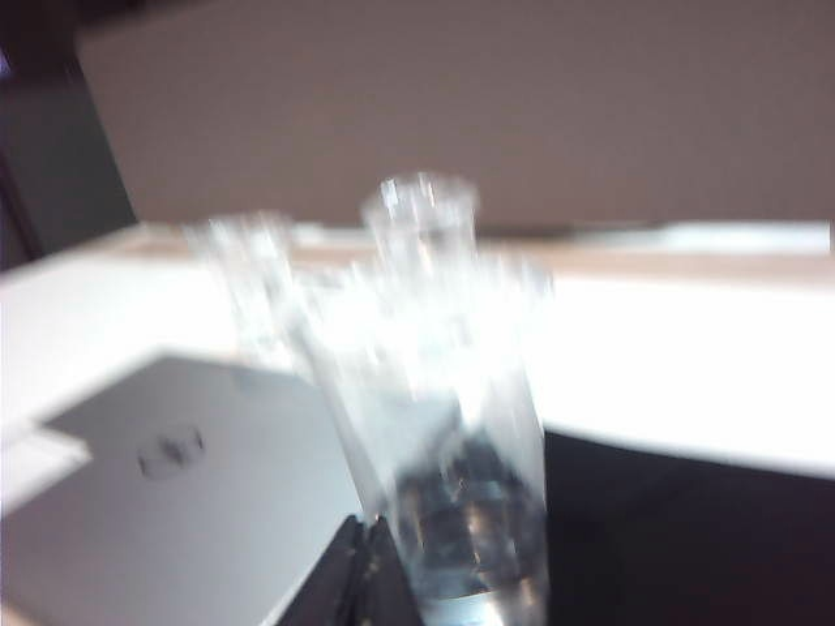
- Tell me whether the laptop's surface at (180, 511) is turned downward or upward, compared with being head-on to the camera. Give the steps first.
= Normal (right, down, forward): x=-0.17, y=-0.90, z=-0.40
Result: Up
